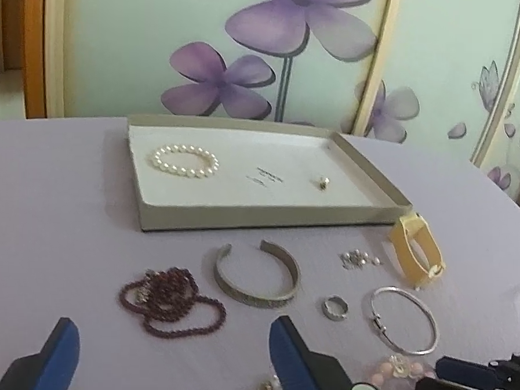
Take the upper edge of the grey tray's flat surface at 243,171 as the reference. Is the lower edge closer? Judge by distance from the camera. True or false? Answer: True
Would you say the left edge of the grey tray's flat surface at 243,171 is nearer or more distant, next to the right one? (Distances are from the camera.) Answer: Nearer
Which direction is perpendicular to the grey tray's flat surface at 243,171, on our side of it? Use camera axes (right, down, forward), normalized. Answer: [0.26, -0.80, -0.53]
